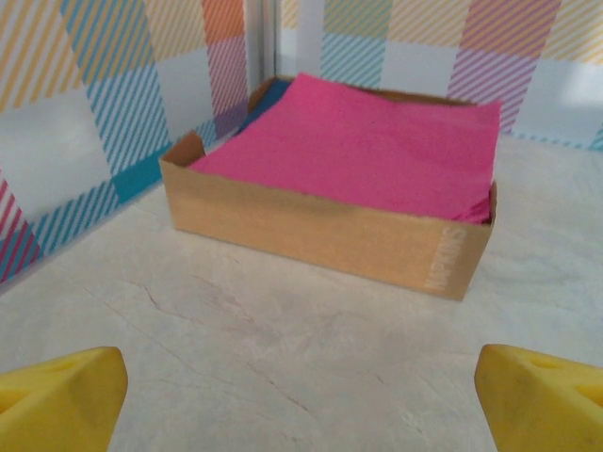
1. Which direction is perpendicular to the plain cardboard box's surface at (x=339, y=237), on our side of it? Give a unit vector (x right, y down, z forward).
x=-0.30, y=0.62, z=-0.72
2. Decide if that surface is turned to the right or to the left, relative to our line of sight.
left
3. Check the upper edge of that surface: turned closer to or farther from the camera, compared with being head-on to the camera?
closer
